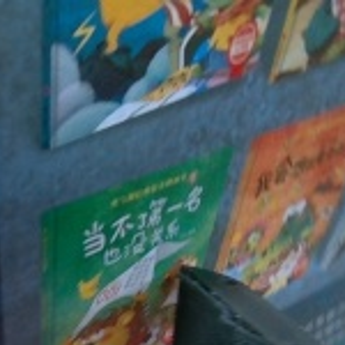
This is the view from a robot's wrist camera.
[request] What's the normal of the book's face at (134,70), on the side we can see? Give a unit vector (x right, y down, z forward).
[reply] (0.71, 0.35, -0.61)
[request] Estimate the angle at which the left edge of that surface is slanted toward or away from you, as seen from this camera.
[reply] 43° toward
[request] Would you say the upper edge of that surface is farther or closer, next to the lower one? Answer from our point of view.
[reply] closer
